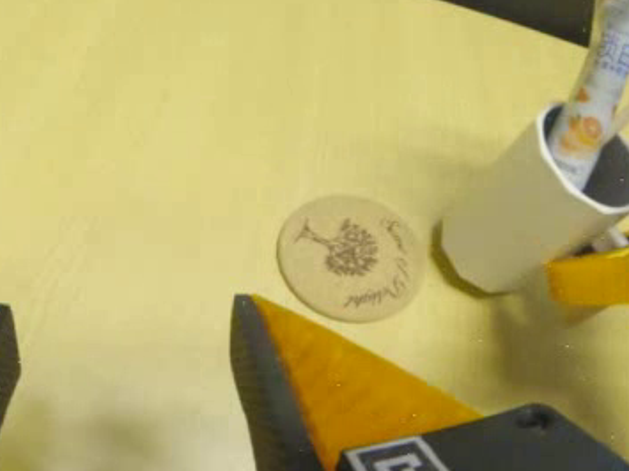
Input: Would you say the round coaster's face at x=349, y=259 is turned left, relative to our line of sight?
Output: No
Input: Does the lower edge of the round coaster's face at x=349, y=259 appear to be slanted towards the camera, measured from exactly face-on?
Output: Yes
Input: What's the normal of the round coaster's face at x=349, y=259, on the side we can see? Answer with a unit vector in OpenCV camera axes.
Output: (0.32, -0.48, -0.81)
